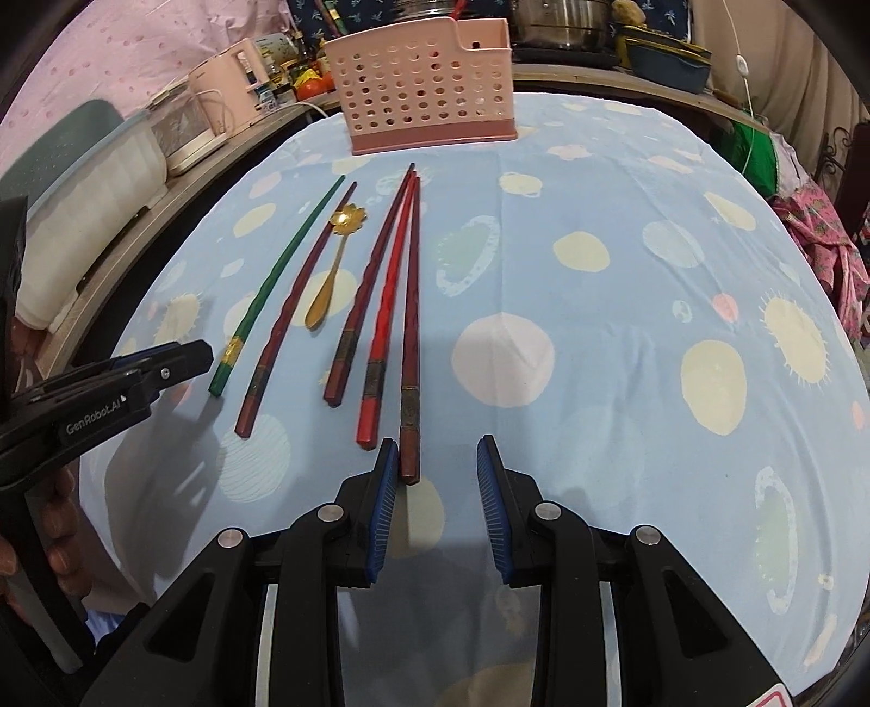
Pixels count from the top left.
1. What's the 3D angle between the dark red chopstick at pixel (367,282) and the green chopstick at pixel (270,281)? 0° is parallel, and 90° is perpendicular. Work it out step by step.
Ends: lower (330,406); upper (413,163)
Axis, upper to lower (right, down, forward): x=-0.10, y=0.82, z=-0.56
Other ends: upper (344,175); lower (213,395)
Other axis, lower to upper: x=0.16, y=-0.83, z=0.54
Result: 3 degrees
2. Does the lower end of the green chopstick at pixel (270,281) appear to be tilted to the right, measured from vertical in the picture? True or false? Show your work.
Ends: lower (213,395); upper (344,175)
Result: false
